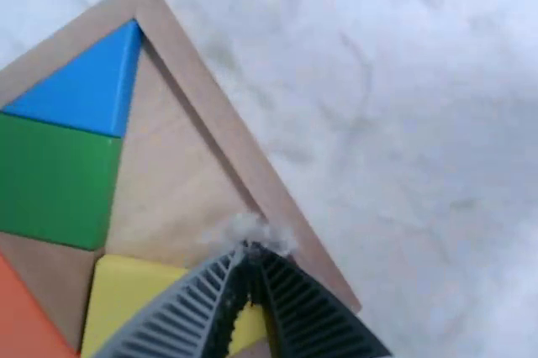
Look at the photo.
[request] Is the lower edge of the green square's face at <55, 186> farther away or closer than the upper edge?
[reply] farther away
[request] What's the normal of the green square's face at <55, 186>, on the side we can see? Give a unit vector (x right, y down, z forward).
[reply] (0.00, 0.13, -0.99)
